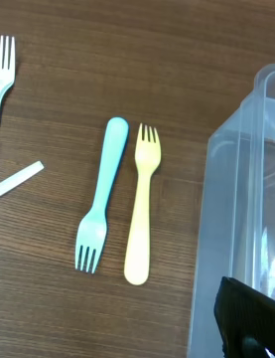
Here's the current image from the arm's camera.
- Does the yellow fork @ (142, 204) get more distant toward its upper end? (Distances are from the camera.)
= Yes
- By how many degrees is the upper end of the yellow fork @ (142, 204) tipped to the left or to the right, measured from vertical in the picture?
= 5° right
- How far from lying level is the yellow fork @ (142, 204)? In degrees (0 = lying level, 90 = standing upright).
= 2°
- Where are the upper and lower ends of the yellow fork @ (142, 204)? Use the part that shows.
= (149, 125) and (135, 284)
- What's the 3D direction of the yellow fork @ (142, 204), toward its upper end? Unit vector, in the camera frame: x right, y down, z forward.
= x=0.09, y=-0.94, z=0.34
